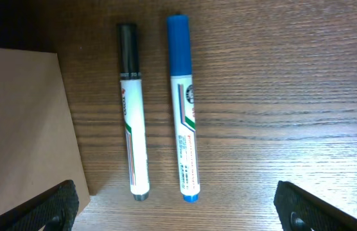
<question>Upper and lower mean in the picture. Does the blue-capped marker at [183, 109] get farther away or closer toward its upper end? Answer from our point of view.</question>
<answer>closer</answer>
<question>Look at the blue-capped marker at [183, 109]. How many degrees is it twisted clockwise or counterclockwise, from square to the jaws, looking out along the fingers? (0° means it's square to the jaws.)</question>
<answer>5 deg counterclockwise</answer>
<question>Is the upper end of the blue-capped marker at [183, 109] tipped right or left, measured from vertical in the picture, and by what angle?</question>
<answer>4 deg left</answer>
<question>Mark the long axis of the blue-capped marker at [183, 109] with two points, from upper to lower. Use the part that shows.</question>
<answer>[177, 15] and [190, 202]</answer>
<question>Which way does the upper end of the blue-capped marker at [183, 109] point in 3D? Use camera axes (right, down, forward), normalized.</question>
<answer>x=-0.07, y=-0.97, z=-0.24</answer>
